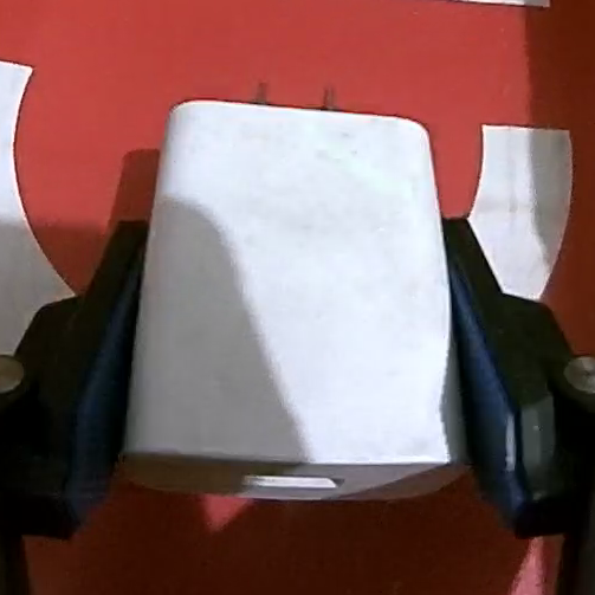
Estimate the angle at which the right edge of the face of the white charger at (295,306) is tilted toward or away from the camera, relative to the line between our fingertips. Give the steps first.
Normal (right, down, forward): [0.14, -0.44, -0.89]
Line between the fingertips: [1.00, 0.00, 0.01]
Result: 7 degrees away
